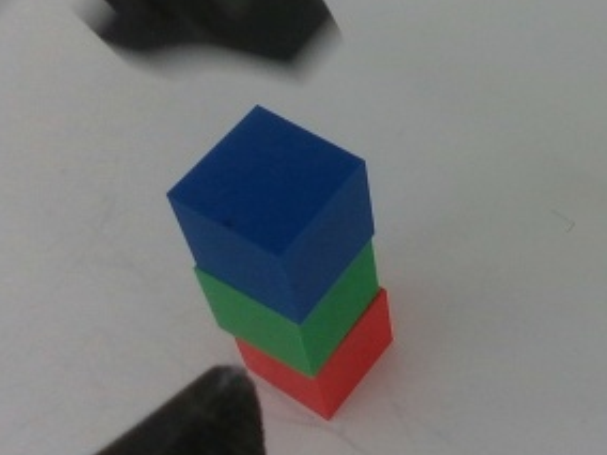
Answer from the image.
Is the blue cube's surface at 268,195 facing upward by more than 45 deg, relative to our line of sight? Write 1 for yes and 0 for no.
0

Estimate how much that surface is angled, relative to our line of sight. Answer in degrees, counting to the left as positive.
10

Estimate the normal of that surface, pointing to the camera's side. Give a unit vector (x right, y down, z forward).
x=-0.12, y=-0.49, z=-0.86

